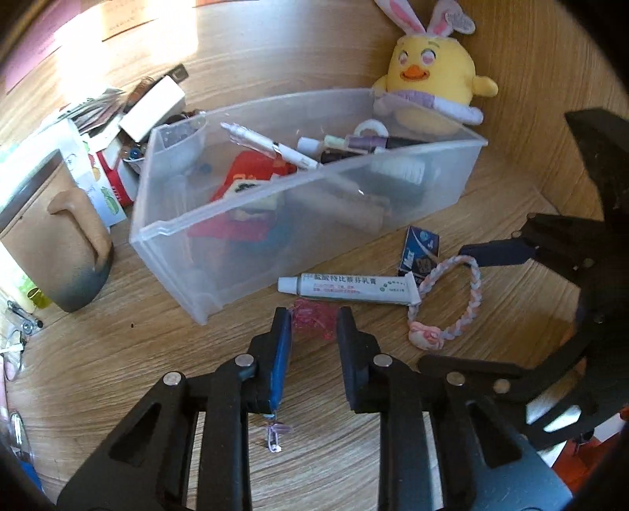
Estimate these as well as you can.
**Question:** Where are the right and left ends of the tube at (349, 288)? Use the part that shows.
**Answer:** (420, 292) and (277, 282)

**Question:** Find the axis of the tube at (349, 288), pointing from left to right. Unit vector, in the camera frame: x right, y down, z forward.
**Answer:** (1.00, 0.07, -0.07)

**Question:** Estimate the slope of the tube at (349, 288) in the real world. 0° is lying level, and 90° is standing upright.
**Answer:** 0 deg

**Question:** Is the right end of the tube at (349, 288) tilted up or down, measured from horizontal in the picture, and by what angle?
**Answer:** down by 4 deg

